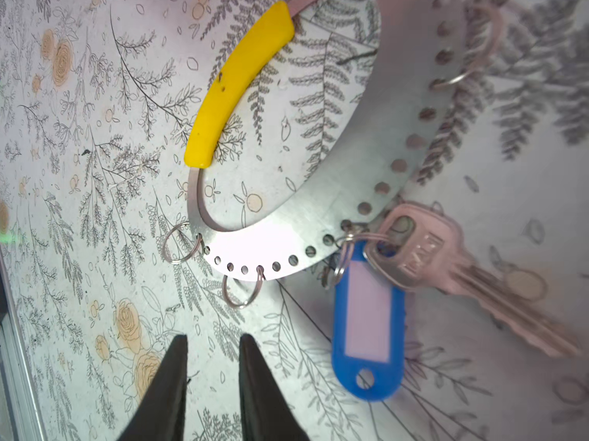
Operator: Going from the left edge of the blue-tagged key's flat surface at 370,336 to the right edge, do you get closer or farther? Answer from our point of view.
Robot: Farther
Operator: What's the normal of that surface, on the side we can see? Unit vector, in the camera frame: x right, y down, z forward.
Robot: x=0.08, y=-0.21, z=-0.98
